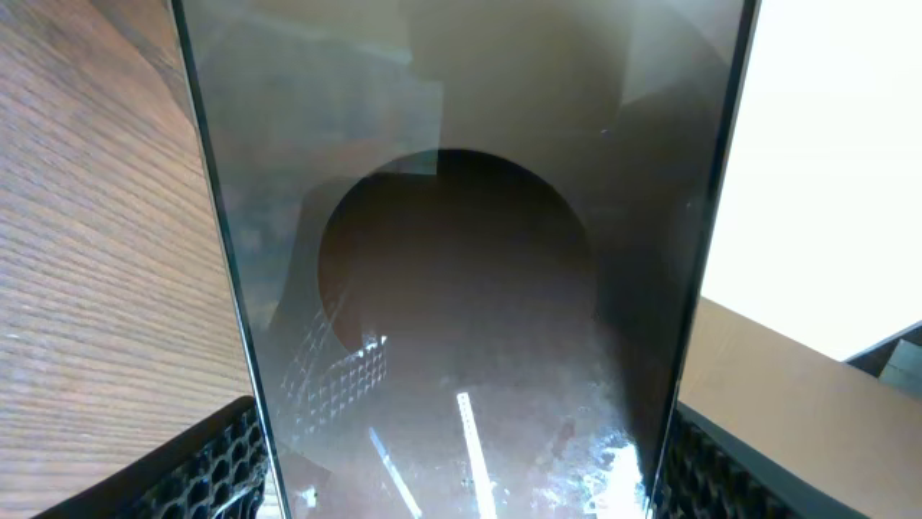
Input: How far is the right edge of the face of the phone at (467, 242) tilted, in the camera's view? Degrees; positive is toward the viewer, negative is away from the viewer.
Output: 3
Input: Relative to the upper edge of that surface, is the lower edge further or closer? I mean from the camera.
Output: Further
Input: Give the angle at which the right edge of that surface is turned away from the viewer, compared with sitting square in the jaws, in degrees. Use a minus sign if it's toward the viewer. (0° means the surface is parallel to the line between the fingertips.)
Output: -3
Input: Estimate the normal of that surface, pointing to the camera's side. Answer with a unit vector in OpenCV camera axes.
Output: x=-0.06, y=0.37, z=-0.93
